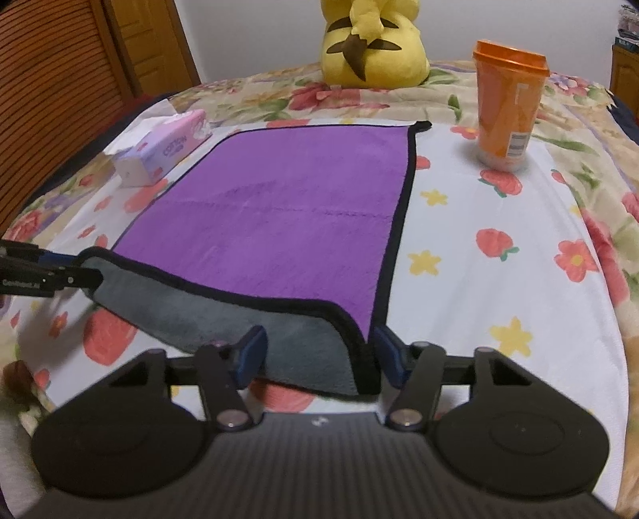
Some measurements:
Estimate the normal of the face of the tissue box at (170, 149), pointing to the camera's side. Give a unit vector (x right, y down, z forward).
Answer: x=0.93, y=0.17, z=-0.32
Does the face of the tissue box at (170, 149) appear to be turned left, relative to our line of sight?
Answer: no
